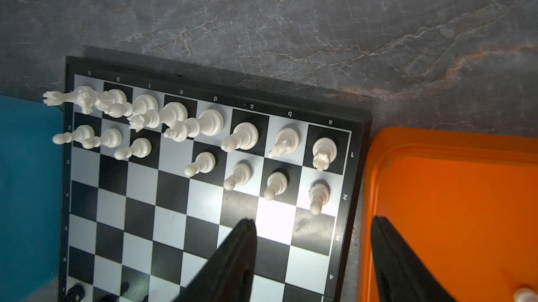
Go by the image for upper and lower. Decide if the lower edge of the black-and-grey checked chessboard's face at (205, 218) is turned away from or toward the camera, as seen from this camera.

away

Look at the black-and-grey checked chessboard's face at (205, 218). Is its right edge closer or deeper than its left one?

closer

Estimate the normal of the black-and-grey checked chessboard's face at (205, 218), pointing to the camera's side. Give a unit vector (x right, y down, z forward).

(-0.35, 0.27, -0.89)

